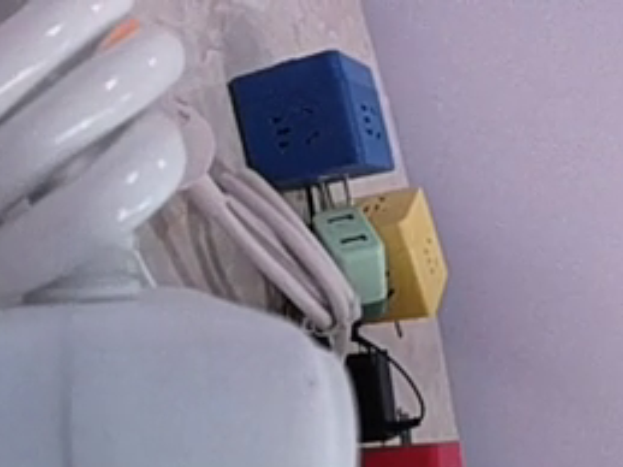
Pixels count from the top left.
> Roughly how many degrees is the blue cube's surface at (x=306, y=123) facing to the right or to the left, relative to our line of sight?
left by 20°
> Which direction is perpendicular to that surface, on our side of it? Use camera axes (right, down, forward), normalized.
(-0.33, 0.05, -0.94)
